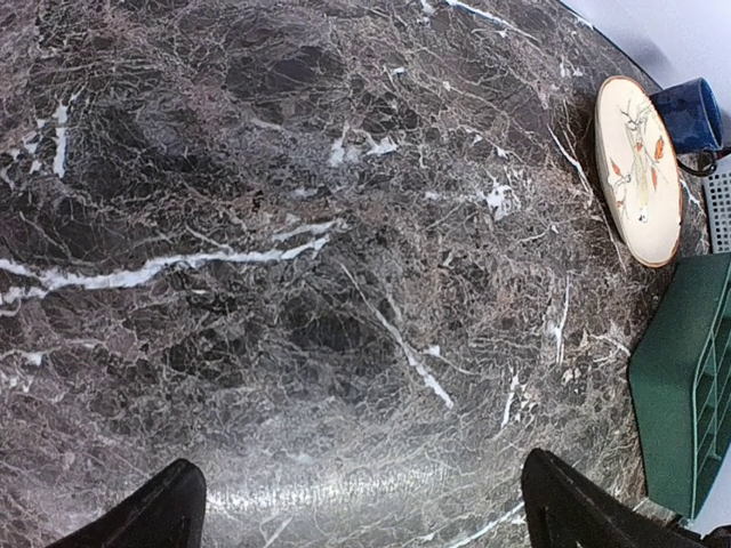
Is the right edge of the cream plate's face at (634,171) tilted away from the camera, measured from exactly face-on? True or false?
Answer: true
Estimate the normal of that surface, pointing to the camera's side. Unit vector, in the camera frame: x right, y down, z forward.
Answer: (0.40, -0.01, -0.91)
